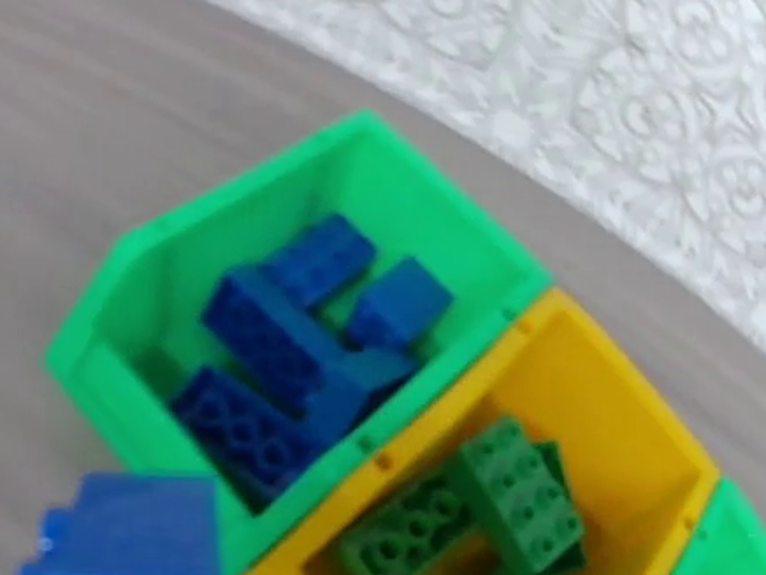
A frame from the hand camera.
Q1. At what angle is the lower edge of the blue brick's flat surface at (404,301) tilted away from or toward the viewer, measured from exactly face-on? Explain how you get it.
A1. Normal (right, down, forward): x=0.28, y=-0.54, z=-0.79
Result: toward by 34 deg

